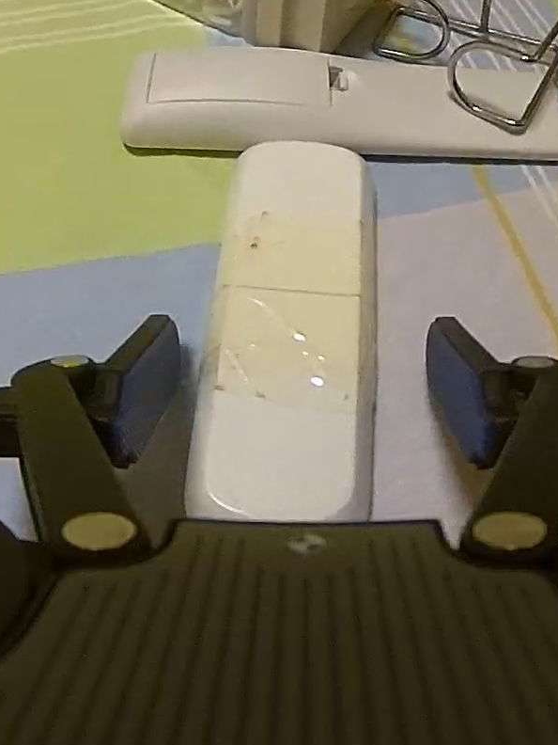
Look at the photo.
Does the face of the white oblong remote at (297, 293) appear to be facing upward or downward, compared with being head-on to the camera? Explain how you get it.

Normal (right, down, forward): [-0.02, -0.41, -0.91]
Result: up

